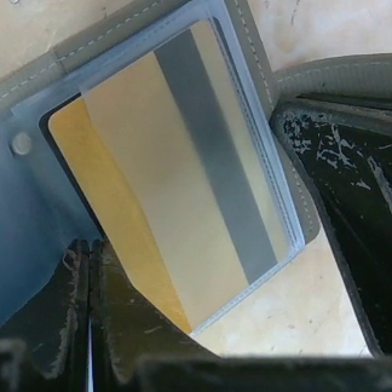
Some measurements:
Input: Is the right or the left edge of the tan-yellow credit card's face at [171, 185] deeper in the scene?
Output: right
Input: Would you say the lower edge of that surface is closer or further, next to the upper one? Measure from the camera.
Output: further
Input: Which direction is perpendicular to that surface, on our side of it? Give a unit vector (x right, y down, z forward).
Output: x=0.57, y=0.26, z=-0.78
